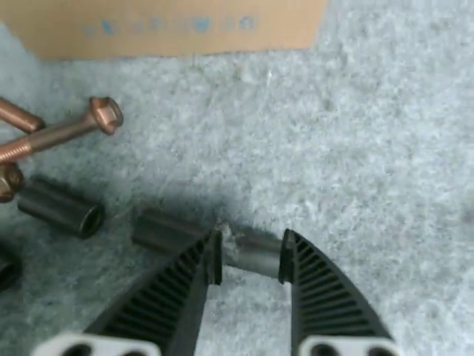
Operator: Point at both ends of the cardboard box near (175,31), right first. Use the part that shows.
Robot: (323,28) and (4,37)
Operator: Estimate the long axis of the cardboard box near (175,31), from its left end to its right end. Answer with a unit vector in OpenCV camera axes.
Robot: [1.00, -0.06, 0.05]
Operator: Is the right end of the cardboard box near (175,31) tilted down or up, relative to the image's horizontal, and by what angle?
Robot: Up by 2 degrees
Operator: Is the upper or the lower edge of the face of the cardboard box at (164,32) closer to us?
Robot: The upper edge
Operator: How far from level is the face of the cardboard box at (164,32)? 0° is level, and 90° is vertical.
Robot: 88 degrees
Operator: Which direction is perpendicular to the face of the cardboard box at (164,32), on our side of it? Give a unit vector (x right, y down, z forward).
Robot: [0.07, 0.97, -0.22]
